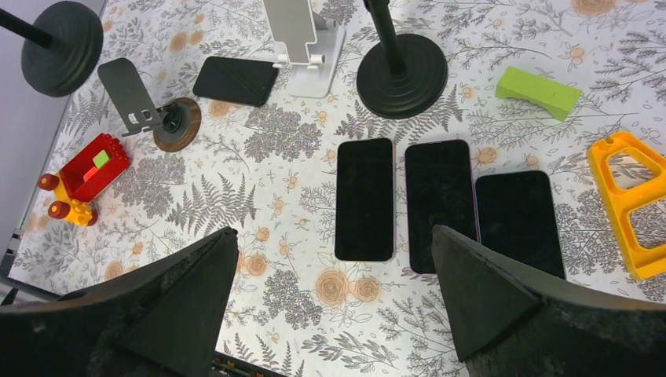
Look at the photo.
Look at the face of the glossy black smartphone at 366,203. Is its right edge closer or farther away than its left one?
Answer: closer
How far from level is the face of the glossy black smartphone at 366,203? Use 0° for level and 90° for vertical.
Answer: 2°
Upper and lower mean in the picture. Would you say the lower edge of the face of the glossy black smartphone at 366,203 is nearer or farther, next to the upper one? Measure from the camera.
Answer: nearer
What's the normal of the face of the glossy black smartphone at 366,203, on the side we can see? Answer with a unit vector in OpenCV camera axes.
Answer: [-0.35, -0.22, -0.91]
